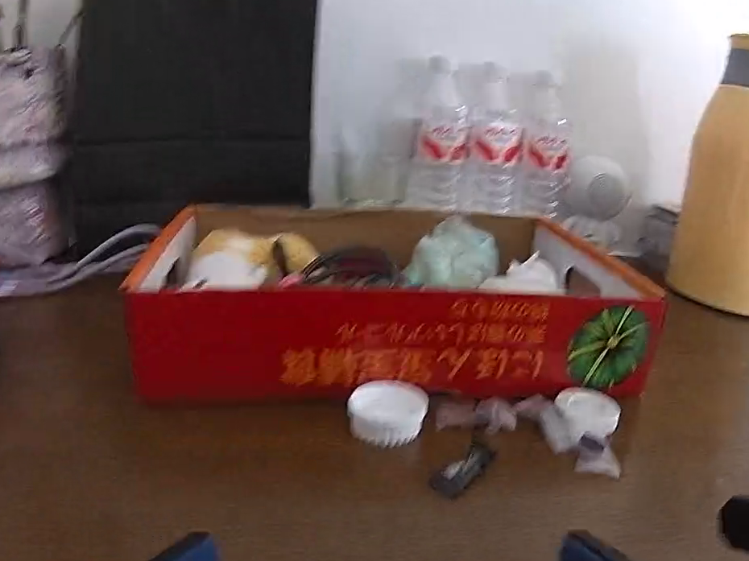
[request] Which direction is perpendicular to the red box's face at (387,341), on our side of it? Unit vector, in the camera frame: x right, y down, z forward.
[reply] x=0.13, y=0.36, z=-0.93
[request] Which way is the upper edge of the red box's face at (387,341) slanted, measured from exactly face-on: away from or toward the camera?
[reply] toward
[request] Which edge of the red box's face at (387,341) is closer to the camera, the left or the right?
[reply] left
